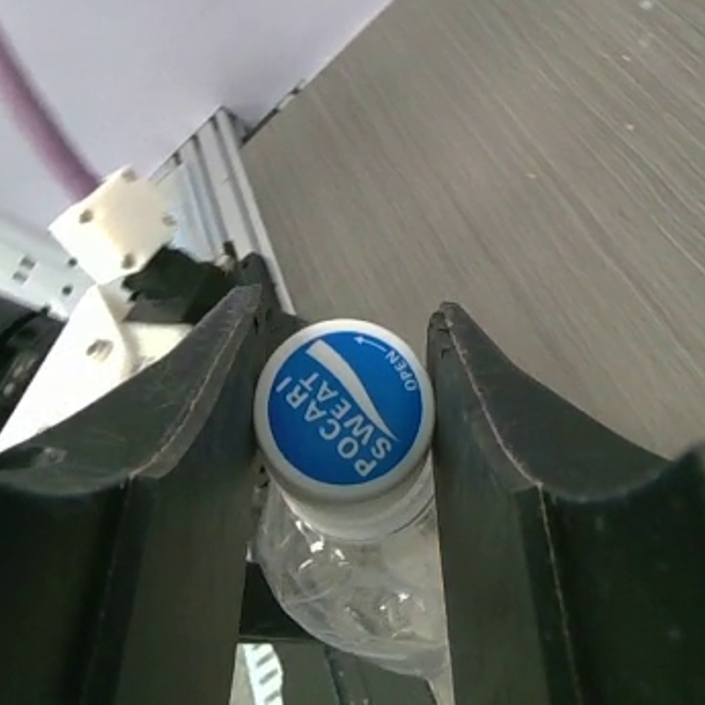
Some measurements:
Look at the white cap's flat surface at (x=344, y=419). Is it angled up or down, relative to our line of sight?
Up

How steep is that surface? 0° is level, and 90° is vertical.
35°

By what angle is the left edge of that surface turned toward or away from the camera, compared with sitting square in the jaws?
4° away

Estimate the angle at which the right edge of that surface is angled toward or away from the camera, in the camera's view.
5° toward

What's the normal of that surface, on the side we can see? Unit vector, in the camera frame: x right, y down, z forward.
x=-0.07, y=-0.27, z=-0.96

